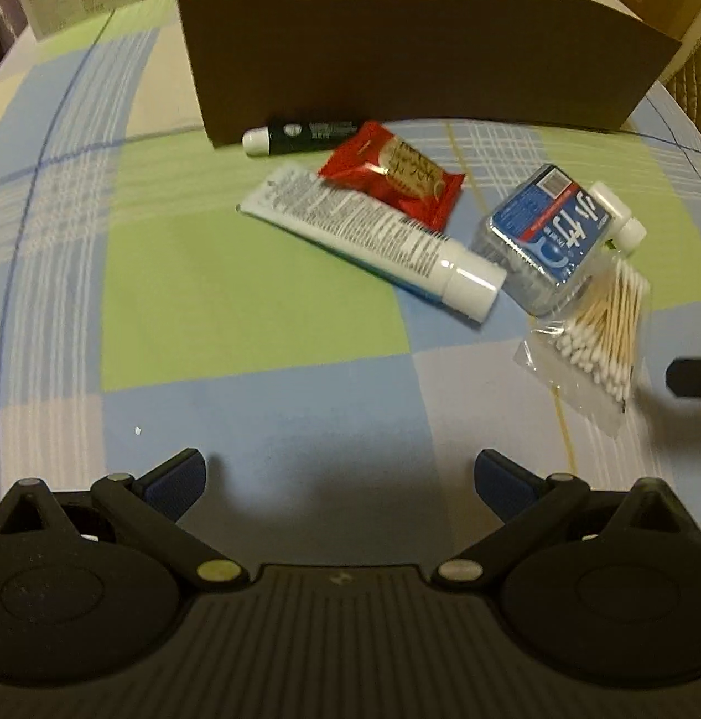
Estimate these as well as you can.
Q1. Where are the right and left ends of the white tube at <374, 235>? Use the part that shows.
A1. <493, 302> and <251, 177>

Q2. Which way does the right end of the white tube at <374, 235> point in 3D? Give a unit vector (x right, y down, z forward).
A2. [0.80, 0.53, -0.29]

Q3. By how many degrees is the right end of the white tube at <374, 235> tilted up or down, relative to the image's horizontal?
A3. down by 27 deg

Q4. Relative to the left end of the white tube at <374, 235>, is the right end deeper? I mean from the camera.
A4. no

